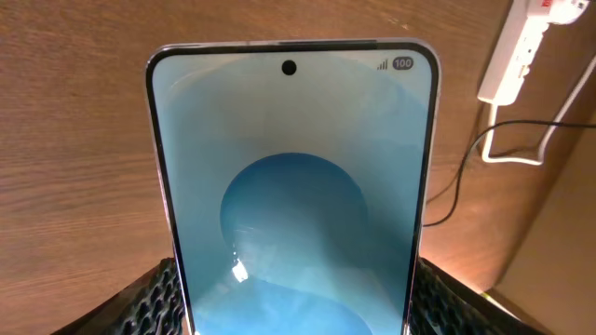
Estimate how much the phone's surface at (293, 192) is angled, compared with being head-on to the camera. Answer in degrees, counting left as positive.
1
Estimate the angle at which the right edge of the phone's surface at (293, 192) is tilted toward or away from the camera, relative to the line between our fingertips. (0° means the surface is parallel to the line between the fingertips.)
0°
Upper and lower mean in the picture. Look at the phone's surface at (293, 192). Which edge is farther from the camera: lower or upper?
the lower edge
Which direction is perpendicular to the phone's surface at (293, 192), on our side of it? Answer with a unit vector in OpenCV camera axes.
[0.00, 0.29, -0.96]
